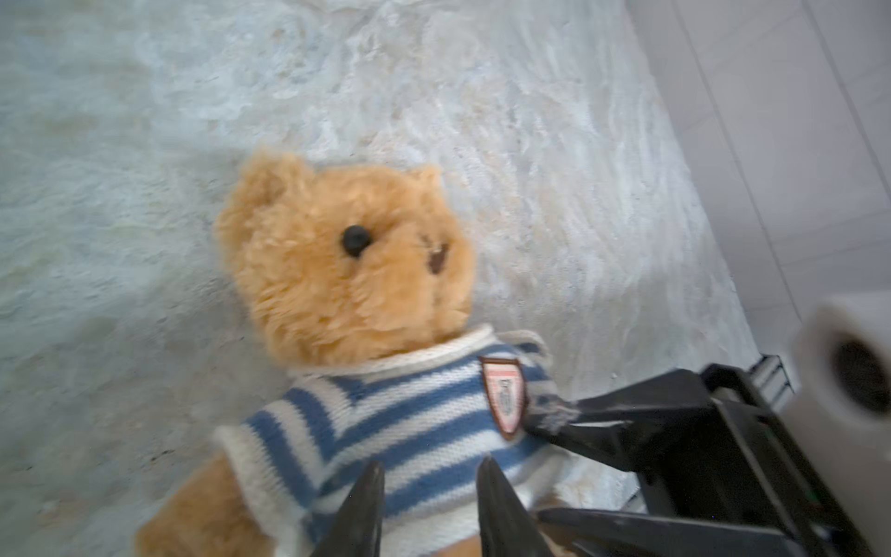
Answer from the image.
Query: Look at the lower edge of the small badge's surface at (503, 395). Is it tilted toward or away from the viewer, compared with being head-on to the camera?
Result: Toward the viewer.
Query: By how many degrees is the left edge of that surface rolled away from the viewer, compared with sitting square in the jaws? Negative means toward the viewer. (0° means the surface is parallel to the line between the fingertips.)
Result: -32
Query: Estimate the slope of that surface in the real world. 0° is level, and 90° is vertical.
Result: 13 degrees.
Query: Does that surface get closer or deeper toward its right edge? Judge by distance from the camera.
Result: Deeper.
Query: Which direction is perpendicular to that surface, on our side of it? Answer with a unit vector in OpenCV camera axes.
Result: x=0.58, y=-0.44, z=-0.69
